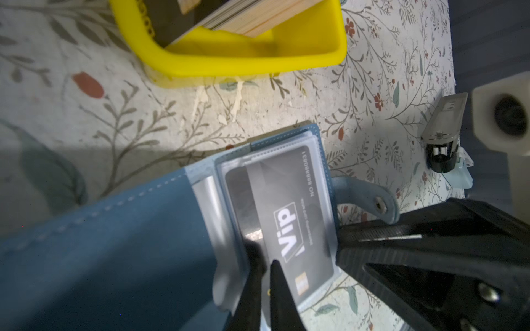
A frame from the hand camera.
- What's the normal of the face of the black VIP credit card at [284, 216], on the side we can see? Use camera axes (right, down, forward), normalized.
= (0.48, 0.00, -0.88)
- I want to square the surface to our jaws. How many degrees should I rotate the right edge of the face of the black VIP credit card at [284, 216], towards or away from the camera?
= Turn it 28 degrees towards the camera
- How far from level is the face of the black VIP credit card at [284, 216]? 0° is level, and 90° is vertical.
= 7 degrees
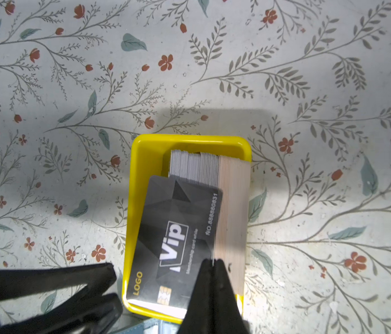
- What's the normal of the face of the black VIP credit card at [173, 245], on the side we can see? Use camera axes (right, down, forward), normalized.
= (-0.21, -0.09, -0.97)
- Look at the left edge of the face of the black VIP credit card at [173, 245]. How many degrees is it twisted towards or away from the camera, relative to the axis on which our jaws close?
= 6 degrees away
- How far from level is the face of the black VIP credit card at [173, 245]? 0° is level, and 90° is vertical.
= 6 degrees
